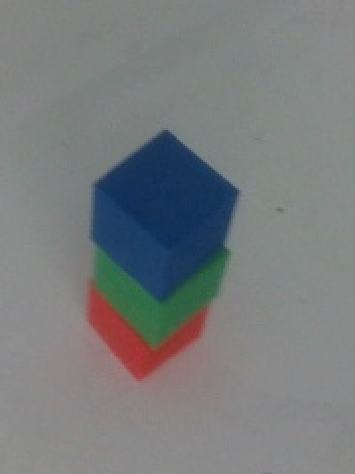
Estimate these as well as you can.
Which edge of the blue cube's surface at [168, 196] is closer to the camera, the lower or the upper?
the lower edge
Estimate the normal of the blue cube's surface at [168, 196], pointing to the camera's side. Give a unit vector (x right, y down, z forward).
[0.11, -0.54, -0.84]
